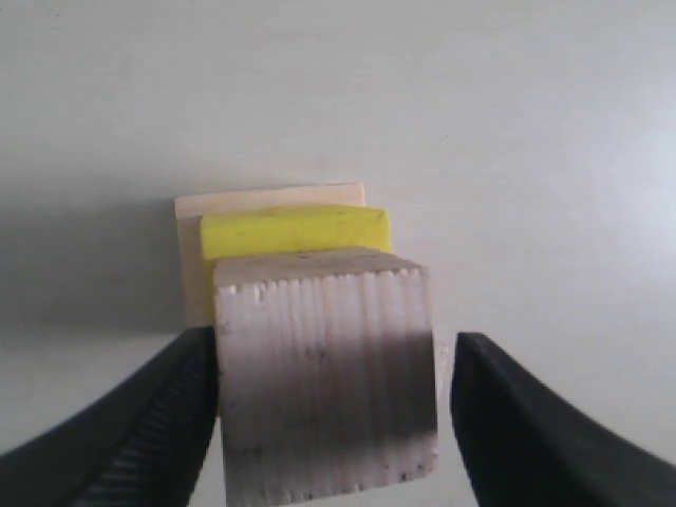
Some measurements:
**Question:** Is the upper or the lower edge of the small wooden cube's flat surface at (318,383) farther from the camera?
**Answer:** Lower

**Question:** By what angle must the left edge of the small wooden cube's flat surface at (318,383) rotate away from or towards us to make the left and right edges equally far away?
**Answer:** Turn it 13 degrees away from us

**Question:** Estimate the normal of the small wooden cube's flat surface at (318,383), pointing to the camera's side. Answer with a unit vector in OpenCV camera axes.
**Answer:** [0.24, 0.13, -0.96]

